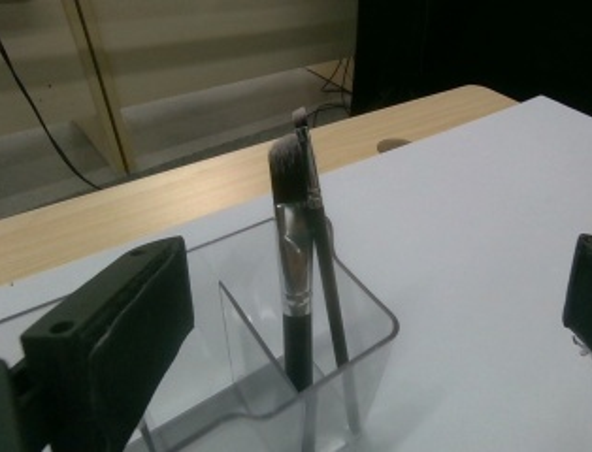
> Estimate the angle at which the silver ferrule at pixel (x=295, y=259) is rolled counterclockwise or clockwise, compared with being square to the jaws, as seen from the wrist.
2° counterclockwise.
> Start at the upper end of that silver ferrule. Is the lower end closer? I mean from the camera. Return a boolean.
False
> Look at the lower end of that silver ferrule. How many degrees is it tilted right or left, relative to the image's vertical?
3° right.
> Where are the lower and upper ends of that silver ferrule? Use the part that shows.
(x=298, y=315) and (x=292, y=203)
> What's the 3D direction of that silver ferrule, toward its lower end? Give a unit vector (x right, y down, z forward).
[0.05, 0.98, 0.17]
